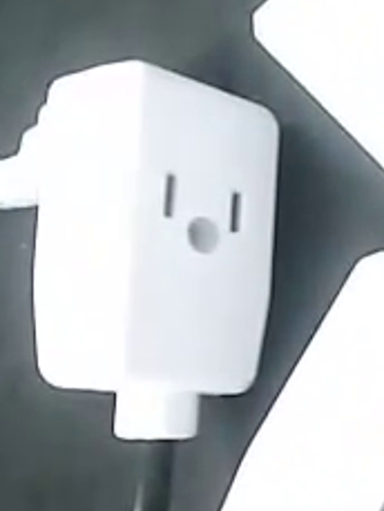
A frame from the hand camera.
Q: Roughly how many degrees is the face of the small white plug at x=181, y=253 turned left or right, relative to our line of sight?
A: right by 30°
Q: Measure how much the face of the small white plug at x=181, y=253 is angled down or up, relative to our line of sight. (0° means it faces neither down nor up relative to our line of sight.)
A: up by 4°
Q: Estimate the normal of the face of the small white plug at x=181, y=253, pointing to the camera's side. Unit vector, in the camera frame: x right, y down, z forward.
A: (0.50, -0.06, -0.86)
